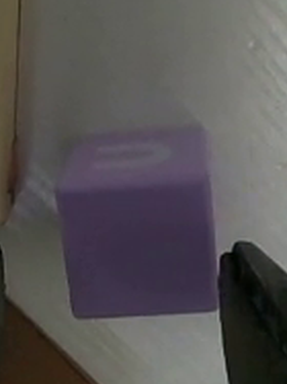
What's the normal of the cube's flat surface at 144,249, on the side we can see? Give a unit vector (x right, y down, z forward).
x=-0.01, y=0.39, z=-0.92

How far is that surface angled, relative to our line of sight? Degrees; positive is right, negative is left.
-1

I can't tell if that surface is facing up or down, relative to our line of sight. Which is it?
down

